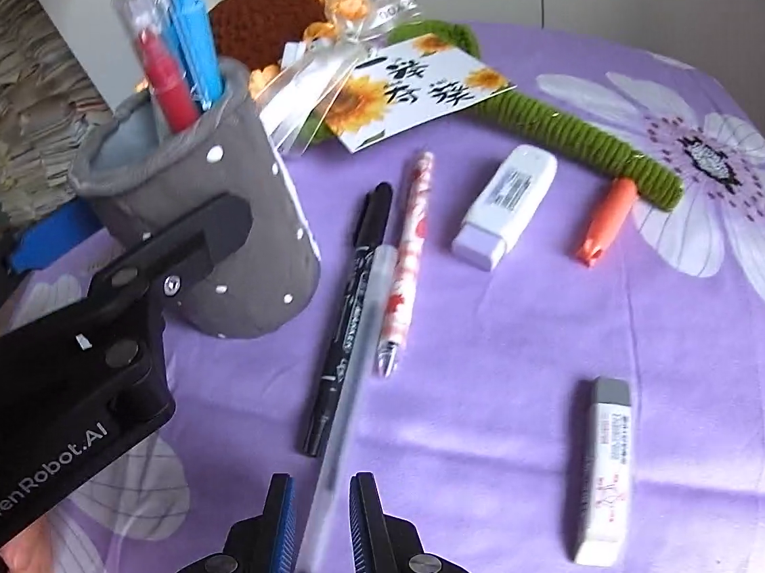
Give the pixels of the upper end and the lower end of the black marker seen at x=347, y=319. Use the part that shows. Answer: x=382, y=182 and x=311, y=456
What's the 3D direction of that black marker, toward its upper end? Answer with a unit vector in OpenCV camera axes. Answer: x=0.18, y=-0.82, z=0.54
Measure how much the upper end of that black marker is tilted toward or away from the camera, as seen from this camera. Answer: 31 deg away from the camera
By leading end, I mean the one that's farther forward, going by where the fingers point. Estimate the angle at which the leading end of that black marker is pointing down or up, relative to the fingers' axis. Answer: 56 deg up
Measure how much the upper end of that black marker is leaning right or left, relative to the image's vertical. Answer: 14 deg right
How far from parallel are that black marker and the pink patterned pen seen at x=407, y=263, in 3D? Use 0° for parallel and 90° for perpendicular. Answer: 1 deg
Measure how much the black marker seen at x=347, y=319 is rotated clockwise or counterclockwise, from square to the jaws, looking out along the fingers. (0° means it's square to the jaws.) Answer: 17 deg clockwise
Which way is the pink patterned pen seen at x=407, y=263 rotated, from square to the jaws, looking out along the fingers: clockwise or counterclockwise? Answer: clockwise
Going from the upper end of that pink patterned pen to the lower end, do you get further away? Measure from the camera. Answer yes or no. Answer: no
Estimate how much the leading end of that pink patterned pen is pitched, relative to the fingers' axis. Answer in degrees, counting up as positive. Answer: 55
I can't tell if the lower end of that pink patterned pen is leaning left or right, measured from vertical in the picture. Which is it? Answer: left
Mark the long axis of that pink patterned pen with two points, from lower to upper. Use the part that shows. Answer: x=385, y=376 and x=426, y=151
